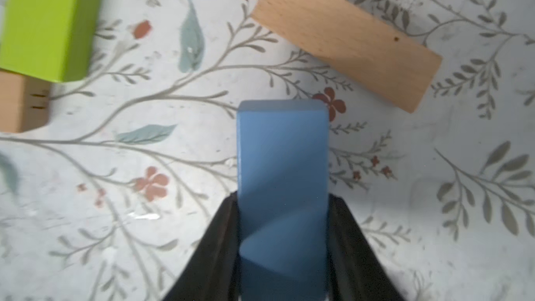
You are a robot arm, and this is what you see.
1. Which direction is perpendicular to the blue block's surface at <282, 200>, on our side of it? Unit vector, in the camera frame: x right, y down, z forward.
(-0.04, 0.30, -0.95)
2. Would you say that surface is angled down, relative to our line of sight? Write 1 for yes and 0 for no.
1
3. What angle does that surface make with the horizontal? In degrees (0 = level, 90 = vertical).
5 degrees
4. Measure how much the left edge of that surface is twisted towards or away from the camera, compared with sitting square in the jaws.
towards by 2 degrees
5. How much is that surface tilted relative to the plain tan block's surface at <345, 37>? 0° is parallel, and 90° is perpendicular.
5 degrees
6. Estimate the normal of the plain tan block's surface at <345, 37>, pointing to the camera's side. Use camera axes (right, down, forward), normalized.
(-0.12, 0.34, -0.93)
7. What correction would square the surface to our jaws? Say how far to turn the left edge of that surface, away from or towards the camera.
turn it towards the camera by 2 degrees
